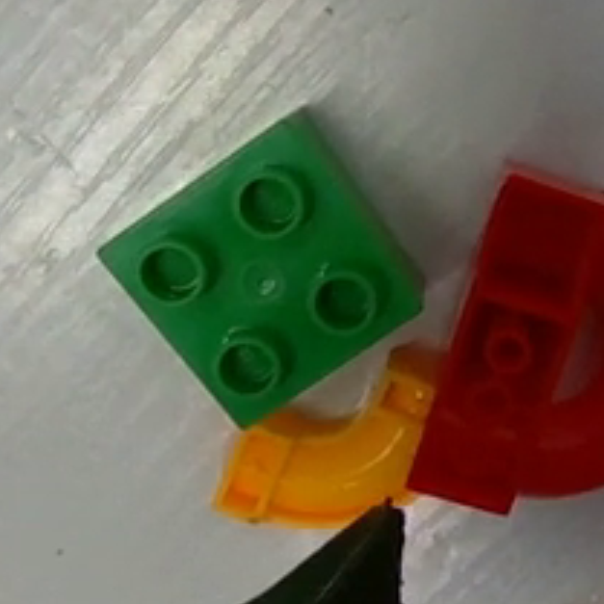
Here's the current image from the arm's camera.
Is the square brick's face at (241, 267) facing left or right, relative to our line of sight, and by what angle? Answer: left by 7 degrees
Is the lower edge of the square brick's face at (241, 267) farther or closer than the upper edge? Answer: farther
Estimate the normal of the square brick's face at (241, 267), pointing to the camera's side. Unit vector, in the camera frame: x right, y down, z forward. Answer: [-0.07, 0.19, -0.98]
